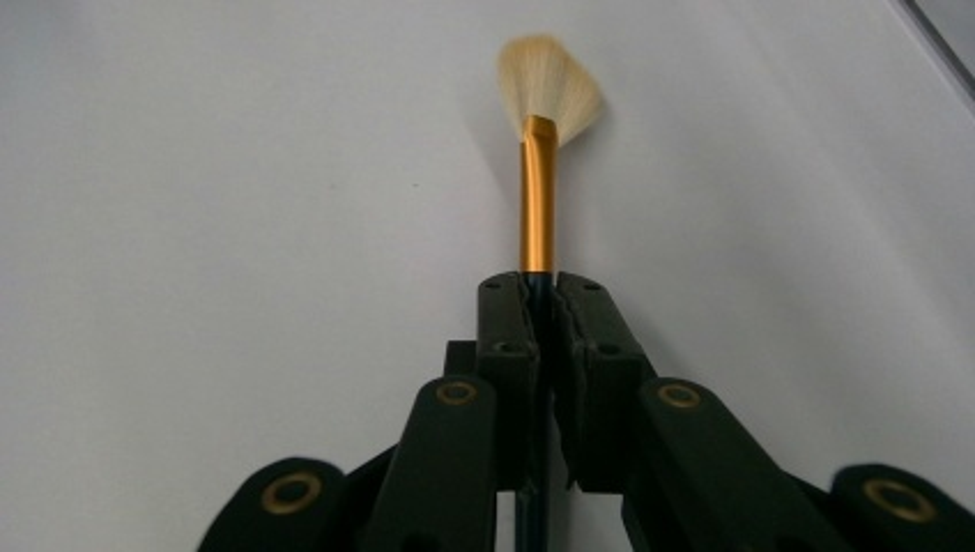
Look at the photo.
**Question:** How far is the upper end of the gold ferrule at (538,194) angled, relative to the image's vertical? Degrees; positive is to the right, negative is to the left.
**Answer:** 0

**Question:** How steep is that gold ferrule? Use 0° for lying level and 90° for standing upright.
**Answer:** 15°

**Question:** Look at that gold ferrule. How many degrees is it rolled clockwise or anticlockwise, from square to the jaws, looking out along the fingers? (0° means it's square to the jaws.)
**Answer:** 0°

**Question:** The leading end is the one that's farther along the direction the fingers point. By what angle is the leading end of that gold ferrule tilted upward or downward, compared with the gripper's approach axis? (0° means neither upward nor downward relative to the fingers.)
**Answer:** Upward by 74°

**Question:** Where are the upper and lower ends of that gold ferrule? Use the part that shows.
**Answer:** (539,116) and (537,270)

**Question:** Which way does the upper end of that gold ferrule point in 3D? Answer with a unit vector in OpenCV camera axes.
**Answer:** [0.00, -1.00, -0.04]

